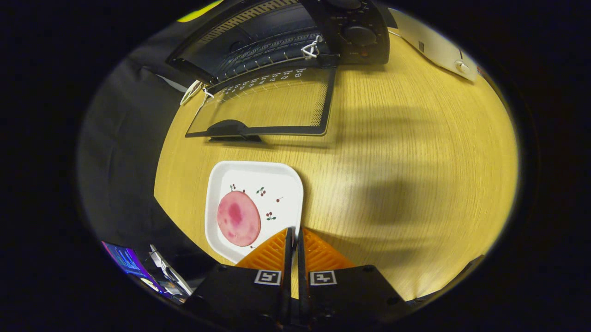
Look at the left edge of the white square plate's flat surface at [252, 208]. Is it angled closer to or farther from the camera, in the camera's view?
Farther.

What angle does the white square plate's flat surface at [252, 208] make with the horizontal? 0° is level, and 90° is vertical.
6°.

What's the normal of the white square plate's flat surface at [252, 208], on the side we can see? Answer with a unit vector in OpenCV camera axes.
[-0.36, -0.25, -0.90]

